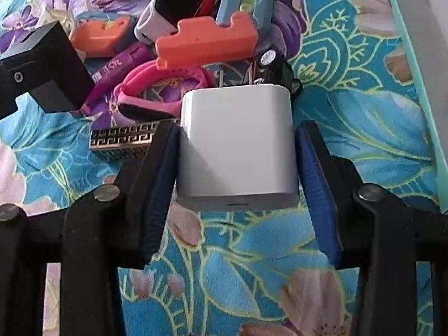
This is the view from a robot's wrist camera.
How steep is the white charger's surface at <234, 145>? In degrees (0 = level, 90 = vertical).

6 degrees

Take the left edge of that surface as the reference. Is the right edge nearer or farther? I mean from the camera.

nearer

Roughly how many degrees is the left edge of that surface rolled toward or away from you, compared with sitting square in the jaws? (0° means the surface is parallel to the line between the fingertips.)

away by 8 degrees

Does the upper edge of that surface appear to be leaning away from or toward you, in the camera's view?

away

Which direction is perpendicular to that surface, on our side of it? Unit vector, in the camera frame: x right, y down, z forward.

[-0.16, -0.30, -0.94]

